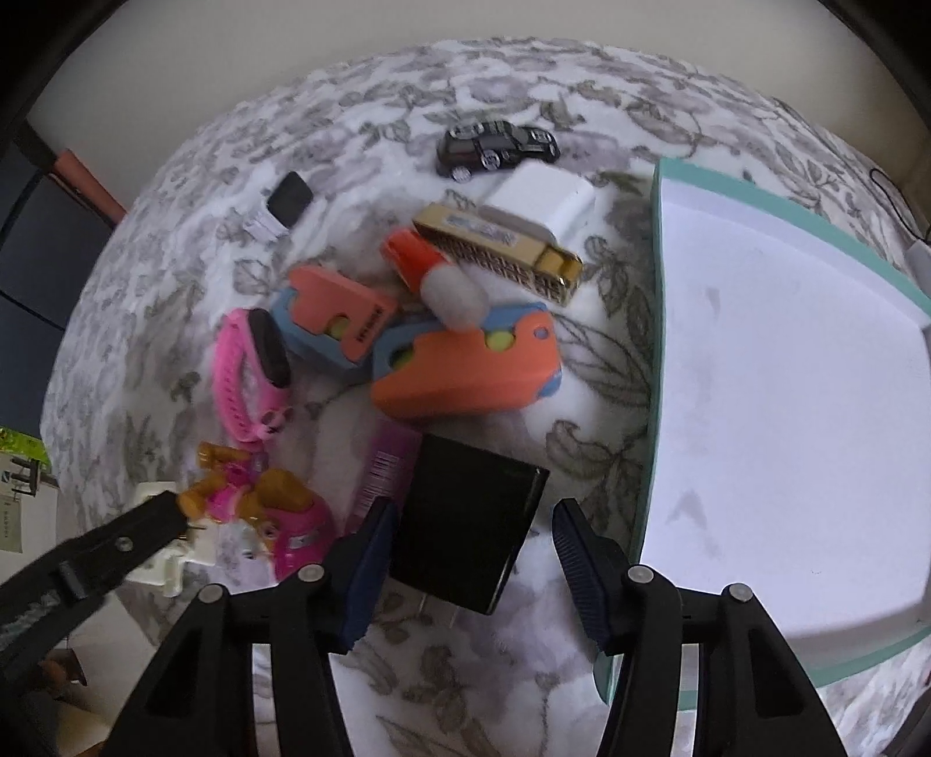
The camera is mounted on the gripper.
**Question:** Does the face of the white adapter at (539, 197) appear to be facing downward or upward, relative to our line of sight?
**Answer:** up

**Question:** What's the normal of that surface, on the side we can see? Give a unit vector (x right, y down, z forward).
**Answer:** x=-0.15, y=-0.35, z=-0.93

